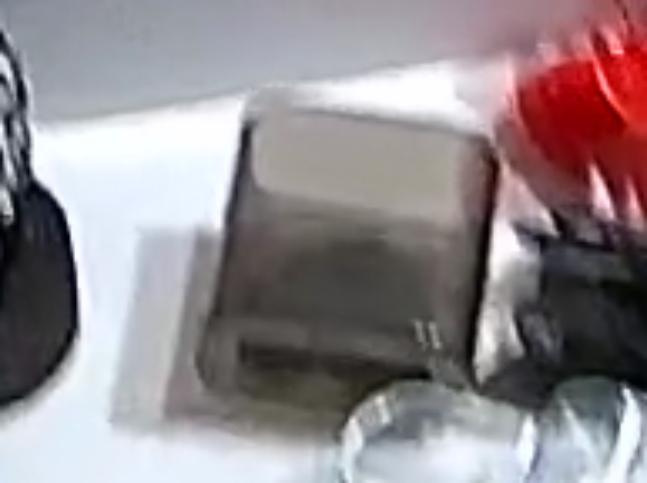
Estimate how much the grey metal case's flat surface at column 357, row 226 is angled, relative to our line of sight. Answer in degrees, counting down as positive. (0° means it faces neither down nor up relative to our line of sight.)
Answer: -32
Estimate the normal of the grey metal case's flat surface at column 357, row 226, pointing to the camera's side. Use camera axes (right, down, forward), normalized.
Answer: x=0.08, y=-0.52, z=-0.85
